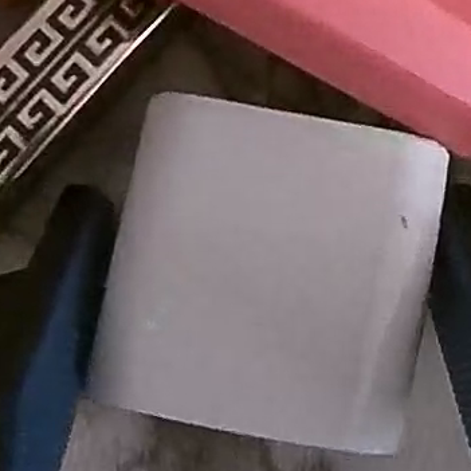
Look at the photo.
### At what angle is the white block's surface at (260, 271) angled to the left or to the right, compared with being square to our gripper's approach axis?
2 degrees to the left

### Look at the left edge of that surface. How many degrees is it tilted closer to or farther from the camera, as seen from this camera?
1 degree farther from the camera

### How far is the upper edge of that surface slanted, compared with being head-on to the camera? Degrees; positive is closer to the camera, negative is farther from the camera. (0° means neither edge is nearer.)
-1

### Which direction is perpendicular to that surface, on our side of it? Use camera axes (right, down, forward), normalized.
(-0.05, -0.07, -1.00)

